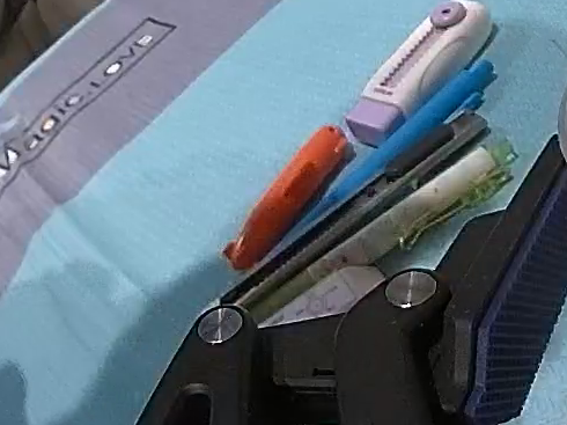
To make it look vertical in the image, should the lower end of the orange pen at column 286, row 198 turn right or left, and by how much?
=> Turn it 39 degrees right
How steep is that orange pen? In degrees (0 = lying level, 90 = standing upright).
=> 1 degree
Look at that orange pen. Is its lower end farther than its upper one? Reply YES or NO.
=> NO
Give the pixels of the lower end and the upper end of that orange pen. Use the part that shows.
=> column 232, row 267 and column 342, row 131
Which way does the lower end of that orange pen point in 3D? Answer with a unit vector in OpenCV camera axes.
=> x=-0.64, y=0.72, z=-0.26
